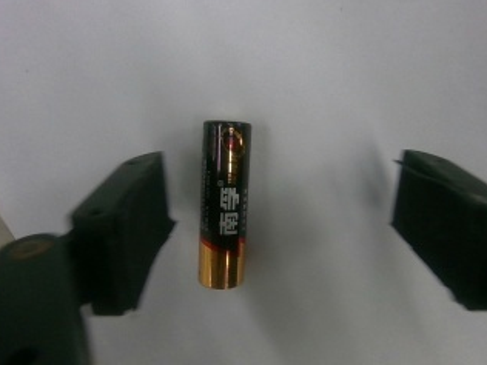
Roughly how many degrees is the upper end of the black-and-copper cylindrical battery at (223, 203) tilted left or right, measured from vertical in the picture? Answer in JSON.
{"direction": "right", "degrees": 3}

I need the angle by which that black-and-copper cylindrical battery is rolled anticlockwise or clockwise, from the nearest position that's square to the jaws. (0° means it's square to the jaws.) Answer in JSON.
{"direction": "clockwise", "degrees": 4}

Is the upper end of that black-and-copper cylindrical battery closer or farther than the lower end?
Closer

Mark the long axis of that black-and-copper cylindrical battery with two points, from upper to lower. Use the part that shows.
(228, 121) and (218, 288)

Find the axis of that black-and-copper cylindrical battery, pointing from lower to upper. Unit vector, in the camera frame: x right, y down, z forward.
[0.07, -0.98, -0.18]

